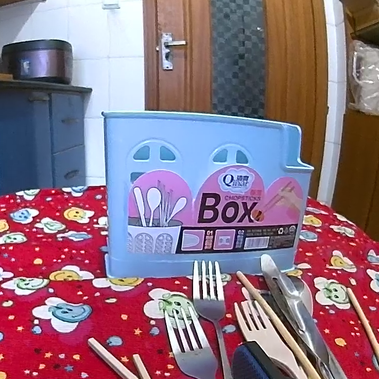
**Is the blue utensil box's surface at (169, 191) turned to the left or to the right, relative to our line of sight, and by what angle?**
8 degrees to the right

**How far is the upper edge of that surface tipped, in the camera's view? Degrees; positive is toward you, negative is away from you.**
15

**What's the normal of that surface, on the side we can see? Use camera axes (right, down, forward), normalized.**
(0.19, 0.25, -0.95)

